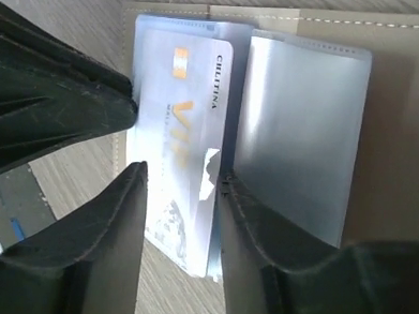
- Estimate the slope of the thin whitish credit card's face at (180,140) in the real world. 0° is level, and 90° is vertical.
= 3°.
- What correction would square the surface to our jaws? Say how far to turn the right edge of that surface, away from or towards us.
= Turn it 50° away from us.
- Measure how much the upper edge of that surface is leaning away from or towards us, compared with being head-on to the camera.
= 9° towards us.
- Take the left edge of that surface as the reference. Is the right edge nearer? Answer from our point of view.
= Yes.
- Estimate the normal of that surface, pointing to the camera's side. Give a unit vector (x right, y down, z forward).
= [-0.73, 0.12, -0.67]
